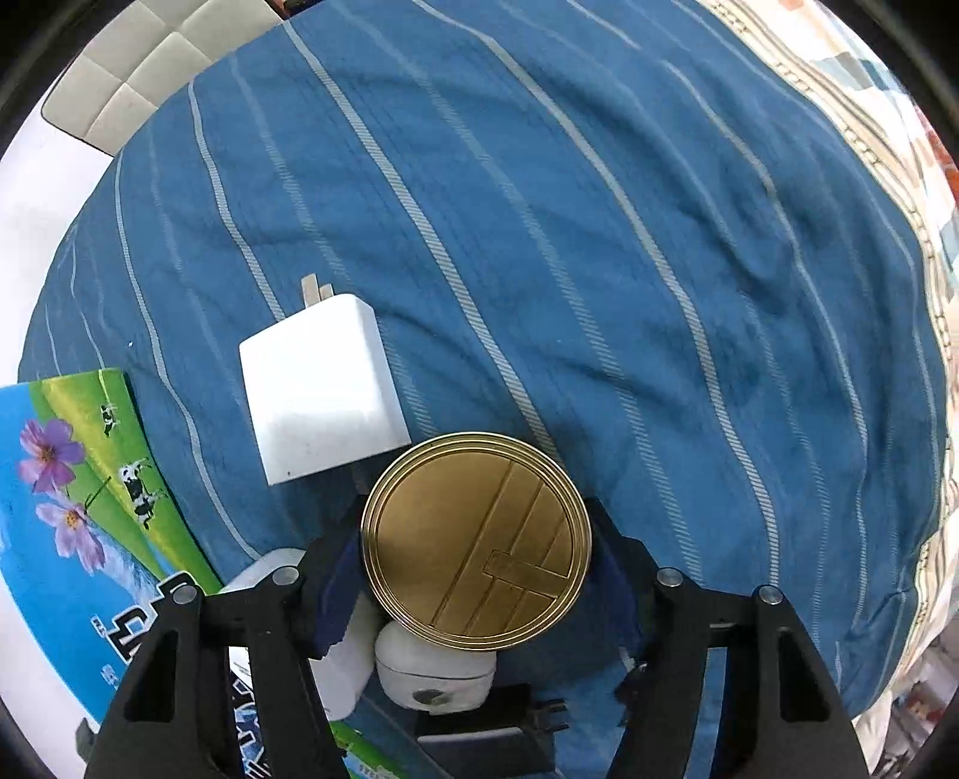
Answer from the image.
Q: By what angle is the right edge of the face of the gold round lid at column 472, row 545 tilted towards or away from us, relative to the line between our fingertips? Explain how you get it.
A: Normal (right, down, forward): x=-0.06, y=-0.14, z=-0.99
Line between the fingertips: x=1.00, y=0.00, z=0.03
Result: towards us by 5°
